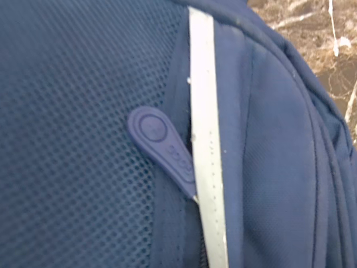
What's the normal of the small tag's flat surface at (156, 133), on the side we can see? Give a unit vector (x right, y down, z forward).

(0.13, -0.49, -0.86)

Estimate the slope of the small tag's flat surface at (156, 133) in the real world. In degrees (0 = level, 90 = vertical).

22°

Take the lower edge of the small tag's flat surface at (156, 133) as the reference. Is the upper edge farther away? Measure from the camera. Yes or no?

yes

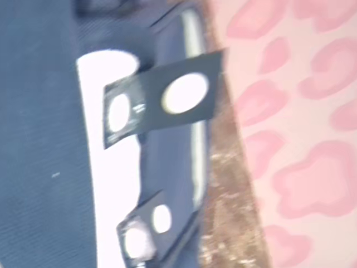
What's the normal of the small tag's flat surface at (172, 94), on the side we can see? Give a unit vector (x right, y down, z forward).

(0.65, 0.08, -0.75)

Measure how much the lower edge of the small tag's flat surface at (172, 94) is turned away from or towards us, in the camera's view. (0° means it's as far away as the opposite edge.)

away by 1°

